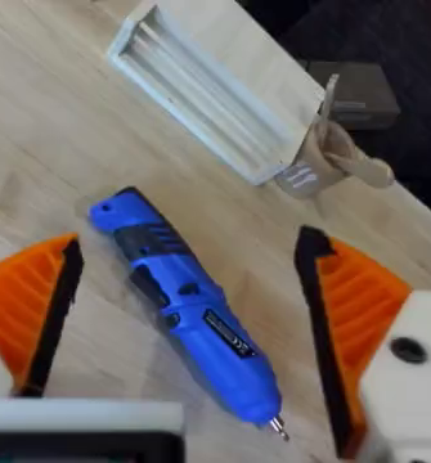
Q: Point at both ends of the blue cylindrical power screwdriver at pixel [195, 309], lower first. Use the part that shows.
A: [287, 439] and [113, 192]
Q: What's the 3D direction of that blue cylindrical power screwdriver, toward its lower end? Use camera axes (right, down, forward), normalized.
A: x=0.58, y=0.81, z=0.00
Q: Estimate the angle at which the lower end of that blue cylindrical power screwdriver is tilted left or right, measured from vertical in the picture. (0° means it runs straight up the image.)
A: 35° right
